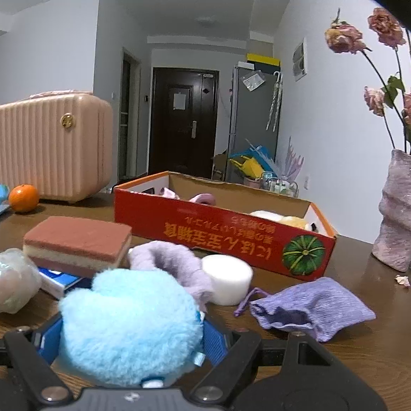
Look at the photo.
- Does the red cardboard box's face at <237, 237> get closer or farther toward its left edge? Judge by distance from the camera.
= Farther
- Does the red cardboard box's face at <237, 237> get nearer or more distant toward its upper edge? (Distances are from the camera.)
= Nearer
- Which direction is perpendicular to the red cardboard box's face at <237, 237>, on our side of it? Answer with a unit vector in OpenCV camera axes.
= x=-0.24, y=0.27, z=-0.93
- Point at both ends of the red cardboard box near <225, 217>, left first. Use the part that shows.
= <113, 195> and <334, 246>
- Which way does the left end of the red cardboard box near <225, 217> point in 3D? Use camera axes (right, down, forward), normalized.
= x=-0.96, y=-0.19, z=0.18
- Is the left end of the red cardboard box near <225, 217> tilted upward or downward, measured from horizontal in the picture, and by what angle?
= Upward by 13°
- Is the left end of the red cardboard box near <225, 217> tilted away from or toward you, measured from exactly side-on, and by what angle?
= Away from me by 7°
